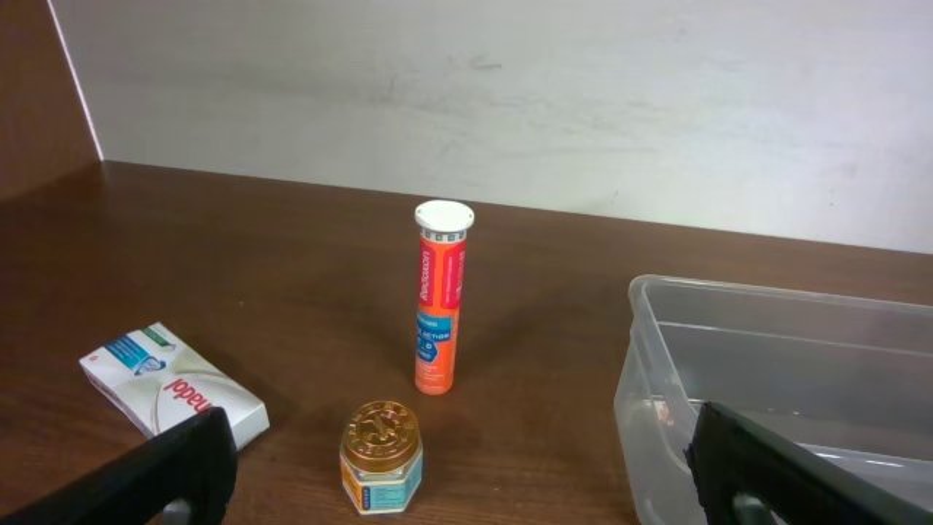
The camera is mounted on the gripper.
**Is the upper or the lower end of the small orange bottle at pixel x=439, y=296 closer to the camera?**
upper

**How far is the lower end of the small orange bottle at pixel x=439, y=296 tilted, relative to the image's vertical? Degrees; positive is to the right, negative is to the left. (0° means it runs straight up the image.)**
-4

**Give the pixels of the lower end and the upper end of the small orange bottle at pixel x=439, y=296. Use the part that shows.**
x=432, y=394 and x=445, y=201

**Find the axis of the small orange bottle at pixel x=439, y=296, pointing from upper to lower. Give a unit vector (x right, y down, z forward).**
[-0.09, 0.84, 0.54]

